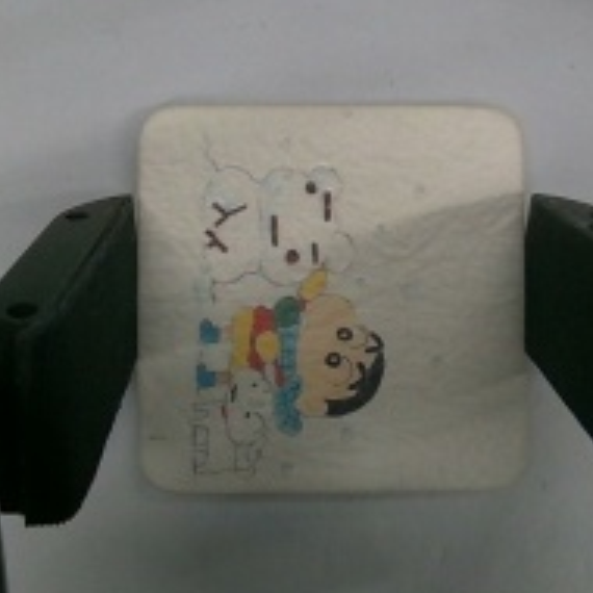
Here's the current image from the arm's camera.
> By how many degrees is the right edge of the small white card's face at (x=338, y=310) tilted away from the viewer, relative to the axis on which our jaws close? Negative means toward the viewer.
1
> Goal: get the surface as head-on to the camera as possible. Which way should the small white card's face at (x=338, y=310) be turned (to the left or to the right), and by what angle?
Turn it to the left by 5°
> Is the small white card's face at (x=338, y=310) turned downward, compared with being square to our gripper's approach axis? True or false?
False
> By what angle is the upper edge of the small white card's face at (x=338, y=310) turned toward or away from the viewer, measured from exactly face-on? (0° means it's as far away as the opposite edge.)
Toward the viewer by 5°
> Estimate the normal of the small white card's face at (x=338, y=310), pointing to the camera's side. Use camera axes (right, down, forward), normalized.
x=0.03, y=0.07, z=-1.00
